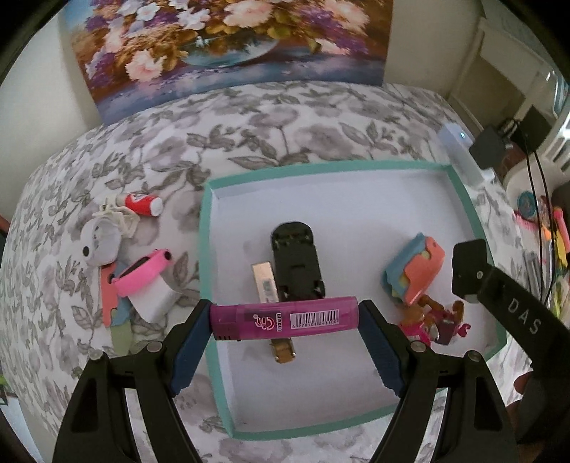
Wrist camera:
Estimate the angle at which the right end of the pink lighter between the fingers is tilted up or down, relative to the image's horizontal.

up by 6 degrees

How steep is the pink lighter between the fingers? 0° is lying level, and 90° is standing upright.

3 degrees

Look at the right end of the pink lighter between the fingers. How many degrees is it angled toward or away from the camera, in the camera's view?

away by 2 degrees

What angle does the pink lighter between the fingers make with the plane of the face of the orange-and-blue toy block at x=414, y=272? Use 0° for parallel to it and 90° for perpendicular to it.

8 degrees

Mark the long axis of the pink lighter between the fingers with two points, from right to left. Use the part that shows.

x=358, y=310 and x=209, y=325

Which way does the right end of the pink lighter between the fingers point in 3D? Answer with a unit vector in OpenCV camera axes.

x=0.99, y=-0.08, z=0.08

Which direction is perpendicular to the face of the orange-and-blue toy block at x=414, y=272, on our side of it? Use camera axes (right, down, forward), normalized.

x=-0.10, y=-0.45, z=-0.89

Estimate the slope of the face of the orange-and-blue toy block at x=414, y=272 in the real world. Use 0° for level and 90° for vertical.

5 degrees

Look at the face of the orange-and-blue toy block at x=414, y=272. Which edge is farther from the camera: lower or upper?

upper

